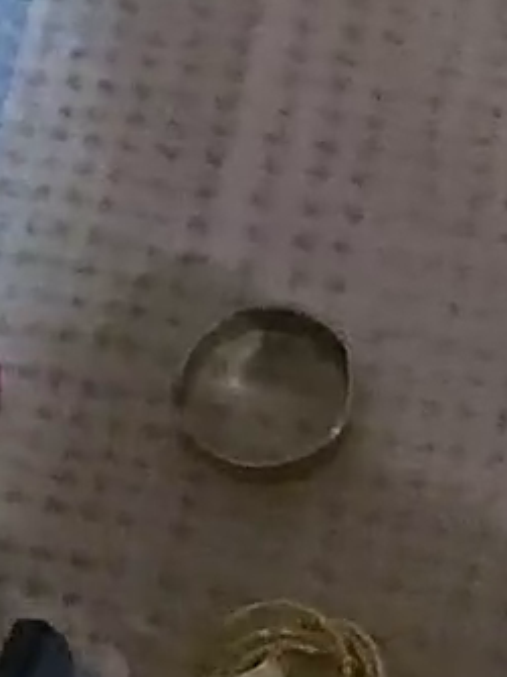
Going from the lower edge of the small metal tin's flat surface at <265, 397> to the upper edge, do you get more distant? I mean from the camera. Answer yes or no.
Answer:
yes
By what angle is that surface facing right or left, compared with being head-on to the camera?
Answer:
left by 7 degrees
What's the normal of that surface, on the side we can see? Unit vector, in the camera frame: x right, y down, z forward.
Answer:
[-0.12, -0.30, -0.95]
